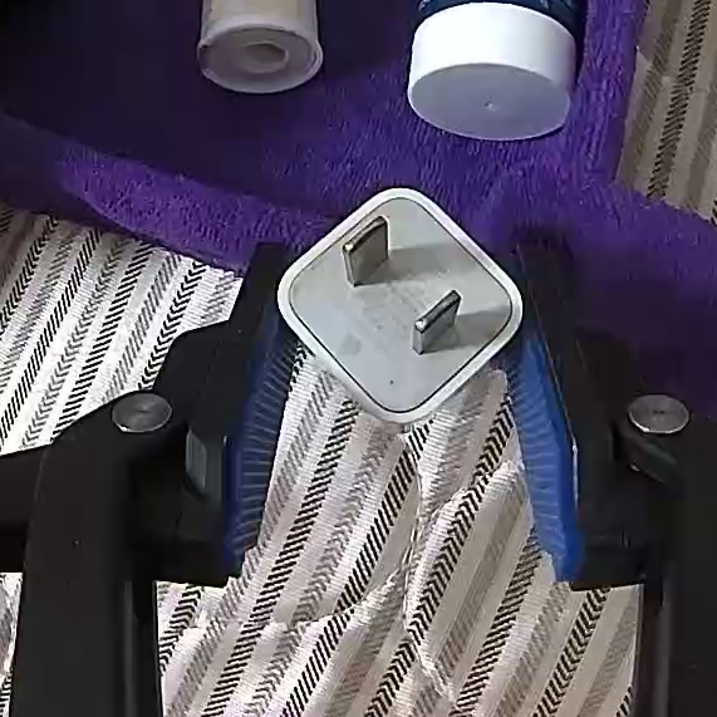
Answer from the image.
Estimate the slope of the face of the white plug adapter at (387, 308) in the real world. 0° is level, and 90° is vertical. 10°
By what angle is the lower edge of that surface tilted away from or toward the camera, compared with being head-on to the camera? toward the camera by 7°
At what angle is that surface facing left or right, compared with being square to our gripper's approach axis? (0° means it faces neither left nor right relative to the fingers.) left by 2°
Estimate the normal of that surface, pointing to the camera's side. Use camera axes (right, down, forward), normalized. (-0.08, -0.06, -1.00)
